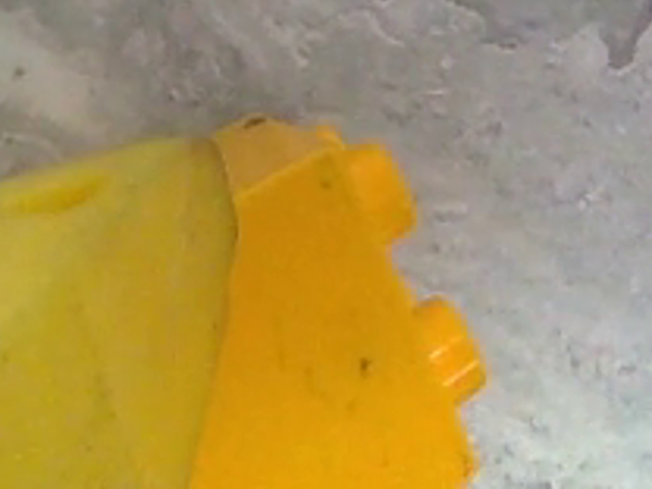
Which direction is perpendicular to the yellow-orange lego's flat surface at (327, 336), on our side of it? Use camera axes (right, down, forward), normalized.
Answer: x=0.21, y=0.15, z=-0.97
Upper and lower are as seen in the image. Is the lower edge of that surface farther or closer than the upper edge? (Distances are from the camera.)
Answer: Farther
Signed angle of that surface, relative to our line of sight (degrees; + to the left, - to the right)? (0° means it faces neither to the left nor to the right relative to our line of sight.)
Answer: -13
